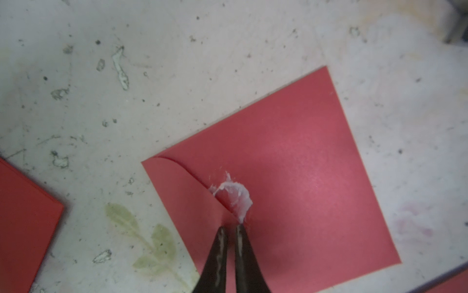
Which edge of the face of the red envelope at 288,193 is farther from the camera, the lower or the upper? the lower edge
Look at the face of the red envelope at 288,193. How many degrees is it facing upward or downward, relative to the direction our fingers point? upward by 20°
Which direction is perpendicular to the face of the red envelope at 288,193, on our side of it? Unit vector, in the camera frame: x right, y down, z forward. (-0.05, 0.14, -0.99)
